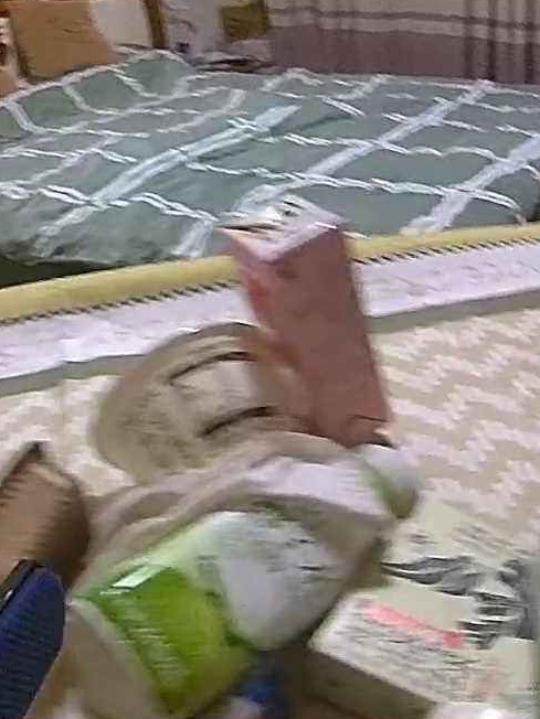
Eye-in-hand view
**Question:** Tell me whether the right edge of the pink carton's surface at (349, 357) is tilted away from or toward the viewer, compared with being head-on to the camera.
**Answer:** Away from the viewer.

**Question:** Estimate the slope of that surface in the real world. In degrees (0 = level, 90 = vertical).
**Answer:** 90 deg.

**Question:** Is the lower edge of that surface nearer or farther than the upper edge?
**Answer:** Farther.

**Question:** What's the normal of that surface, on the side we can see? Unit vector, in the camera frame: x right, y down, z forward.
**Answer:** (0.47, 0.45, -0.76)

